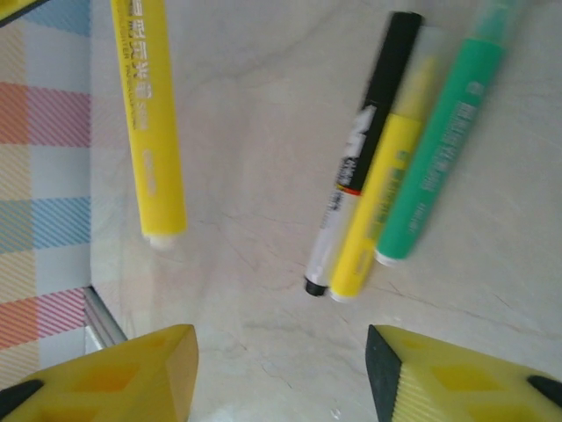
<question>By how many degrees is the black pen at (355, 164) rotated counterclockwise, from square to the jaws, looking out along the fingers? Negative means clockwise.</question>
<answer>-15</answer>
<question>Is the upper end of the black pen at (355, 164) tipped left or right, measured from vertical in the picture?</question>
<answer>right</answer>
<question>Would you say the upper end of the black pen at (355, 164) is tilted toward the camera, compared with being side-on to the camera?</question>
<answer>yes</answer>
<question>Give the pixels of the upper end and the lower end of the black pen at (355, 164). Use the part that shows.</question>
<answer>(407, 11) and (310, 294)</answer>
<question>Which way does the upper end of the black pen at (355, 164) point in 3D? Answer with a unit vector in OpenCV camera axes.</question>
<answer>[0.25, -0.90, -0.34]</answer>
